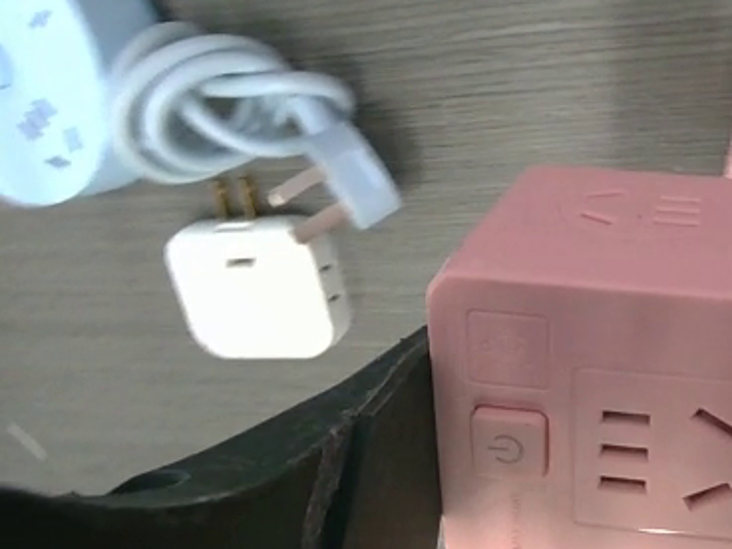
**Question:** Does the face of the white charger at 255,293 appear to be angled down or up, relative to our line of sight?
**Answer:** Down

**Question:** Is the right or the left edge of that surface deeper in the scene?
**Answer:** The left edge

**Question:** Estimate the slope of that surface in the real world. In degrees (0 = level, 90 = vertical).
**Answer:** 2°

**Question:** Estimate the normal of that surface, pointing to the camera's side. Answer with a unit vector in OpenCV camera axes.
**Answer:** (-0.49, 0.35, -0.80)

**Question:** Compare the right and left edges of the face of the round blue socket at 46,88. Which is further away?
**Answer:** The left edge

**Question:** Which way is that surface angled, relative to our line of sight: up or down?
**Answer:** Down

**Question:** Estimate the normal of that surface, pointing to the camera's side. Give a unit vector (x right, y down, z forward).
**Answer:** (-0.56, 0.35, -0.75)

